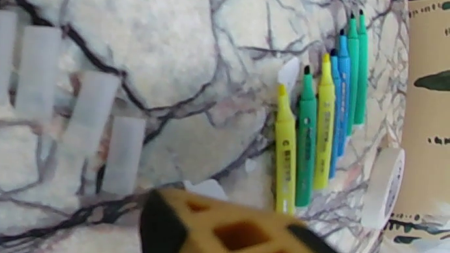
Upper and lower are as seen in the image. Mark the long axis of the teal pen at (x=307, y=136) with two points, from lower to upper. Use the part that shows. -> (x=301, y=206) and (x=307, y=66)
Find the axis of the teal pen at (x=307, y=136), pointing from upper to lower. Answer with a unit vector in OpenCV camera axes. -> (0.07, 0.95, 0.31)
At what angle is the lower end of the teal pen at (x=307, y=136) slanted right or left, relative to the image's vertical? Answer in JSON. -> {"direction": "left", "degrees": 2}
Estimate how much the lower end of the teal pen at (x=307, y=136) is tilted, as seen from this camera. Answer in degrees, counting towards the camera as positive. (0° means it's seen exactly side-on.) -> -21
